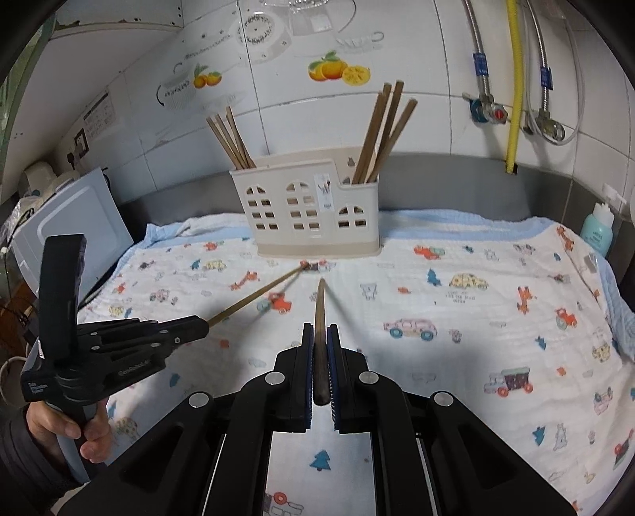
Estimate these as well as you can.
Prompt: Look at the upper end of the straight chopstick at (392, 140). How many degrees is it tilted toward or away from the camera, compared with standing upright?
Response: Toward by 25 deg.

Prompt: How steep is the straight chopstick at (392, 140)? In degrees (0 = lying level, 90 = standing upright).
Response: 55 deg.

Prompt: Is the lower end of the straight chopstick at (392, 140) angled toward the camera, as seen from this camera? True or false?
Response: False.

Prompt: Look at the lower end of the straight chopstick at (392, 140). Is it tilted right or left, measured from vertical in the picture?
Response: Left.

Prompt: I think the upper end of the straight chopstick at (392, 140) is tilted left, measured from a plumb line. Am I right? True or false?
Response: False.

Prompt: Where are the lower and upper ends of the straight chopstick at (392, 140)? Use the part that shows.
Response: (368, 183) and (415, 99)

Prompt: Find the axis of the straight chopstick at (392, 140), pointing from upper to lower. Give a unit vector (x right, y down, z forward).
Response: x=-0.19, y=0.40, z=0.90

